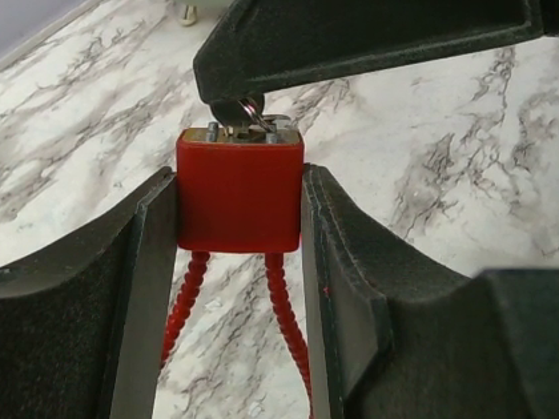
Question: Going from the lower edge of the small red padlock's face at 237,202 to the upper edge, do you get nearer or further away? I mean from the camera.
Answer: nearer

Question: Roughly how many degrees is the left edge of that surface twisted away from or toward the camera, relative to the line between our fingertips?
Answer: toward by 1 deg

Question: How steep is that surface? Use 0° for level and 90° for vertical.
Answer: 57 deg

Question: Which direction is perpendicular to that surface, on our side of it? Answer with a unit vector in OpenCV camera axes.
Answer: (0.06, 0.30, -0.95)

